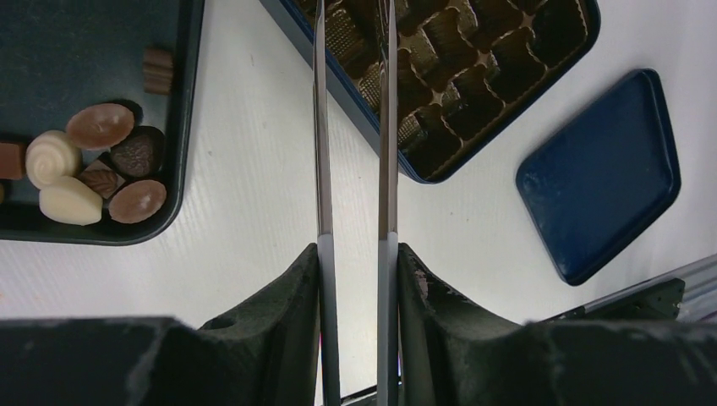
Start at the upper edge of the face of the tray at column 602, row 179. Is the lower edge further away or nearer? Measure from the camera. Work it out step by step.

Normal (right, down, forward): [0.32, 0.30, -0.90]
Result: further away

